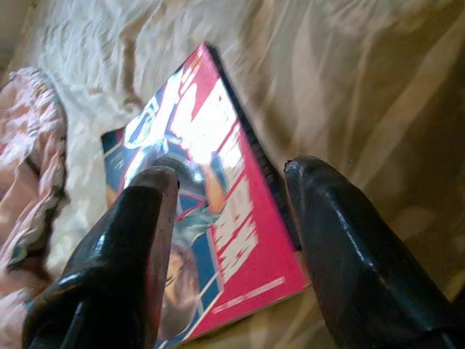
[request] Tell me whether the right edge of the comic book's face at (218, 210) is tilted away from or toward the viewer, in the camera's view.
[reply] toward
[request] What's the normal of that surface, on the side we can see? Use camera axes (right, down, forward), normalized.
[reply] [-0.67, -0.17, -0.72]
